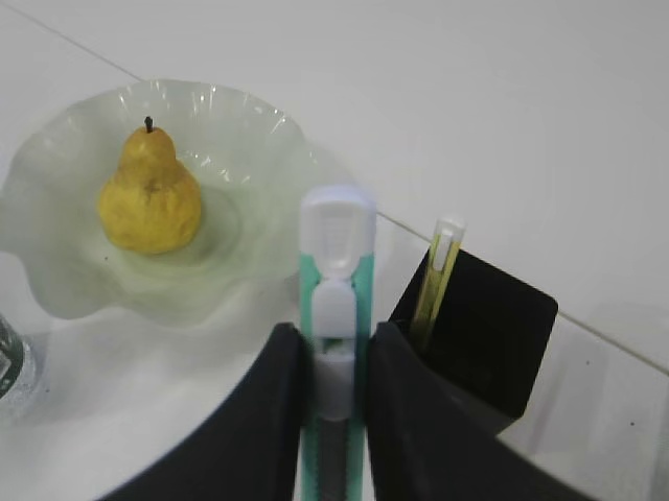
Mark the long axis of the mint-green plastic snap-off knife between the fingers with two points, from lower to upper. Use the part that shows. (335, 500) and (337, 186)
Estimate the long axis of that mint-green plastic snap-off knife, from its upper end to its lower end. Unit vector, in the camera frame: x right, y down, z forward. x=-0.01, y=0.99, z=0.17
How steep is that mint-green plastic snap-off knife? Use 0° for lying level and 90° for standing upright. 44 degrees
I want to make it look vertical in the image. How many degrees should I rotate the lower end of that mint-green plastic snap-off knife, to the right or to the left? 0 degrees
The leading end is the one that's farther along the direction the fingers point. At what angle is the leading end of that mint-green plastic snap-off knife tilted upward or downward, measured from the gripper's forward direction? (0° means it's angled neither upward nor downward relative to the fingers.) 73 degrees upward
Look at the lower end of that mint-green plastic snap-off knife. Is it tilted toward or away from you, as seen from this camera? Away from me
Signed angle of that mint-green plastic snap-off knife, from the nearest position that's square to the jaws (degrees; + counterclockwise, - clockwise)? 0
